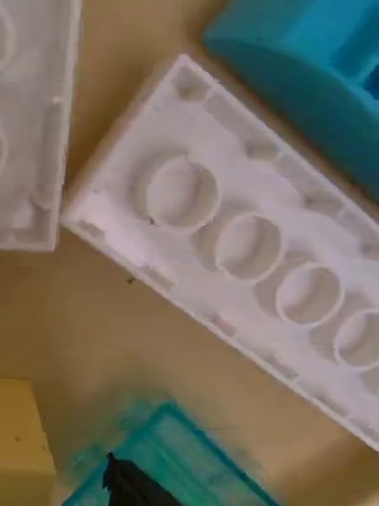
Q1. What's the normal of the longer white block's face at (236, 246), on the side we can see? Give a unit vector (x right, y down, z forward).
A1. (0.37, 0.26, -0.89)

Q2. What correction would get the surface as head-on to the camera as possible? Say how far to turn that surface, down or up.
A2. turn it 16 deg up

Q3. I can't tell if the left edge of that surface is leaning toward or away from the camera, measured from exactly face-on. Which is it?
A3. toward

